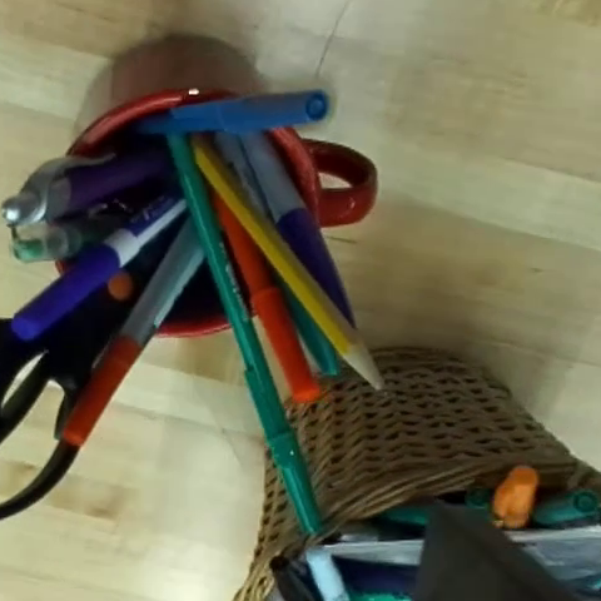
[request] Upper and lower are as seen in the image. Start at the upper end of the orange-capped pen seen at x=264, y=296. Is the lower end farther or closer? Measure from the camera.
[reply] Closer
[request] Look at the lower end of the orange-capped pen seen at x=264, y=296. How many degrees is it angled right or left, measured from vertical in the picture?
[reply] Right by 24 deg
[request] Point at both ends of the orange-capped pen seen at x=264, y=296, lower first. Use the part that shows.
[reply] x=311, y=401 and x=216, y=189
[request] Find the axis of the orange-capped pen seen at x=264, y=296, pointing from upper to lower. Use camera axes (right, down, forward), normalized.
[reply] (0.39, 0.83, -0.40)
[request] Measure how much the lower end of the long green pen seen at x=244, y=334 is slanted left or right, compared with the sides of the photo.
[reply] Right by 19 deg
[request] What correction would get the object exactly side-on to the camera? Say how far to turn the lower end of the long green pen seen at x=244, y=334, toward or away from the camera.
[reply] Turn it toward the camera by 5 deg
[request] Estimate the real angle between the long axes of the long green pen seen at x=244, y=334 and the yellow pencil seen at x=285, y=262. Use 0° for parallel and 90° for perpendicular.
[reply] 34 deg
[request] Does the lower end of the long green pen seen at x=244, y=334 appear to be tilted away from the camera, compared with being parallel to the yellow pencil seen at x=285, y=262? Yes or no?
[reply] Yes
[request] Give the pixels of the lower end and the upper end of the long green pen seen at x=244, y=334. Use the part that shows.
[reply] x=314, y=533 and x=173, y=133
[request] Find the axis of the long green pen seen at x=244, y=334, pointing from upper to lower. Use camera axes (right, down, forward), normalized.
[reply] (0.33, 0.94, 0.07)
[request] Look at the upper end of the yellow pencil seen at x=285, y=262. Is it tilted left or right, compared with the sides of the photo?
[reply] Left
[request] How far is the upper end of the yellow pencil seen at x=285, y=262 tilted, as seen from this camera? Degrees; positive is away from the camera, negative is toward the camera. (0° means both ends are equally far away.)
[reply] 29
